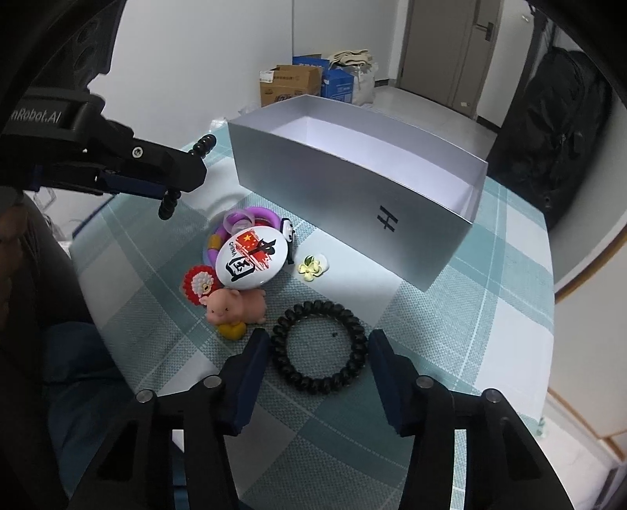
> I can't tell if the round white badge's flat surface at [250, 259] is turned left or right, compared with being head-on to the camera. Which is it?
left
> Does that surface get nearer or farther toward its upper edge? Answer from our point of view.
farther
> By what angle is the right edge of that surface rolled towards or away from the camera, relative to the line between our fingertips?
8 degrees towards
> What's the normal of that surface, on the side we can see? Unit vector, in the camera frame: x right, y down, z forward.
(-0.16, -0.60, -0.79)
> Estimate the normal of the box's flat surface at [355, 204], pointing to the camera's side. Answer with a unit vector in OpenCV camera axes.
(-0.61, 0.62, -0.49)
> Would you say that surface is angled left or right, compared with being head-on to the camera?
left
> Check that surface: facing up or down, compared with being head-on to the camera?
down
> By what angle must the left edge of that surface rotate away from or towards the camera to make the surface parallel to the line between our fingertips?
turn it 37 degrees towards the camera
